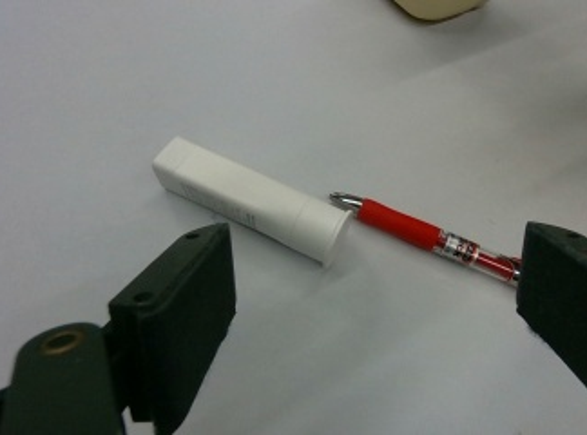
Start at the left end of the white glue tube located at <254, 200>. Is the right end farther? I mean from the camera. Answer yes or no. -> No.
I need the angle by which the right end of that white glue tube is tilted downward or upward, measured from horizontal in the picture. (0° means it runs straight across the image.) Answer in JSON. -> {"direction": "down", "degrees": 25}
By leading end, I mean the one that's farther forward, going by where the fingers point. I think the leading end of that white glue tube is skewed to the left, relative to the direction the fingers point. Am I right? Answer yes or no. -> Yes.
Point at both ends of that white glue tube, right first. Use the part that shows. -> <341, 241> and <157, 154>
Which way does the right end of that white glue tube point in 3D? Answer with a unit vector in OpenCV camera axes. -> x=0.87, y=0.42, z=-0.26
